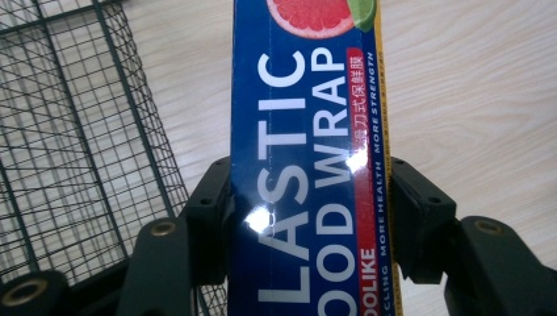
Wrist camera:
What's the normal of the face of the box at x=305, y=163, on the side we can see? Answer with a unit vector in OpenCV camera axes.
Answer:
x=-0.04, y=-0.16, z=-0.99
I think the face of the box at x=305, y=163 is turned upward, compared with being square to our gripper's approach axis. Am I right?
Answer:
yes
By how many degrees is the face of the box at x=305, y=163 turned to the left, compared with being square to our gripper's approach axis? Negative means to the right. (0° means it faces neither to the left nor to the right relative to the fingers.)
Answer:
2
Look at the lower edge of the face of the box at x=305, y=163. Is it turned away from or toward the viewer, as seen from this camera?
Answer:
toward the viewer
